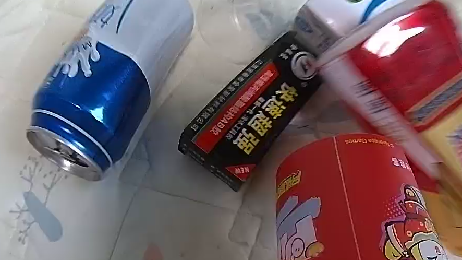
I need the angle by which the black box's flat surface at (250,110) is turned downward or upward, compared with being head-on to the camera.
up by 31 degrees

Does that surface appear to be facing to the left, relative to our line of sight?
no

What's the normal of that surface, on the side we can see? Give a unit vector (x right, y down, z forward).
[0.15, -0.45, -0.88]

